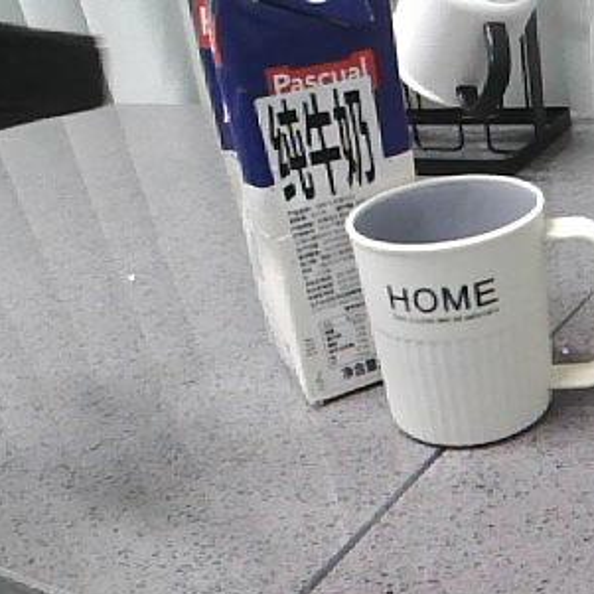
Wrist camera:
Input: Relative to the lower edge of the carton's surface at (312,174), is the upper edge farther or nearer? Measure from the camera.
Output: Nearer.
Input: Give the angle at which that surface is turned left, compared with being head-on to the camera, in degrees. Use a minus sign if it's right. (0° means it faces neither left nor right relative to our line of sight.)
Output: -19
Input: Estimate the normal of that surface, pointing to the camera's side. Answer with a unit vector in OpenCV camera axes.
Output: x=0.30, y=0.34, z=-0.89
